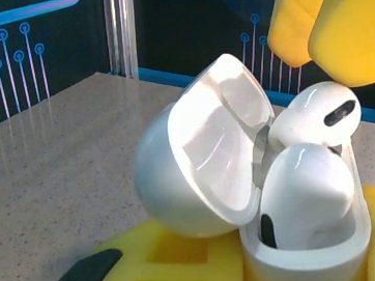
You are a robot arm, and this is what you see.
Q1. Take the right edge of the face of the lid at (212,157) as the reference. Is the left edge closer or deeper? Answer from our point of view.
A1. closer

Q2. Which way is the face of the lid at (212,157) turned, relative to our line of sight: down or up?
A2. up

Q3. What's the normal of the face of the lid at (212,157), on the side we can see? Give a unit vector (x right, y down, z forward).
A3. (0.65, -0.55, -0.52)

